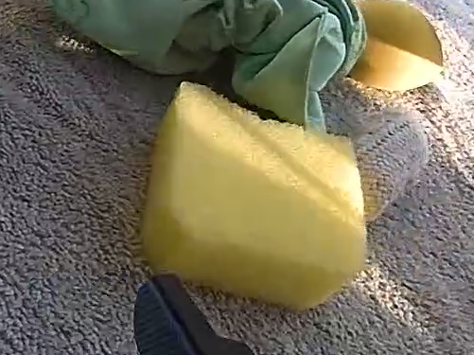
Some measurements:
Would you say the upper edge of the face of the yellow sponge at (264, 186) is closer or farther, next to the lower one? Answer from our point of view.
farther
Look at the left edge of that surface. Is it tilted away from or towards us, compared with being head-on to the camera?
towards
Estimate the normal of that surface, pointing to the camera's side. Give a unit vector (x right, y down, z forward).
(0.36, -0.57, -0.74)
